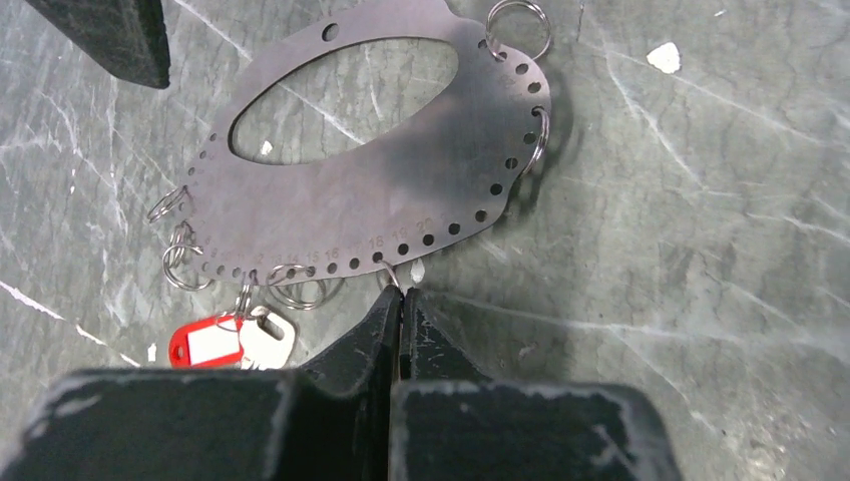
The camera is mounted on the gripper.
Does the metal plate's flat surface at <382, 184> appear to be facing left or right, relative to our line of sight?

left

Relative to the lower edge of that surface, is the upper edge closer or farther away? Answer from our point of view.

farther away

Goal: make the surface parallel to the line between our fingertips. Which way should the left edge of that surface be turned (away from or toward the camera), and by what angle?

turn it toward the camera by 23 degrees

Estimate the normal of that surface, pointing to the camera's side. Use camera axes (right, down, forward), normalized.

x=-0.39, y=-0.21, z=-0.90

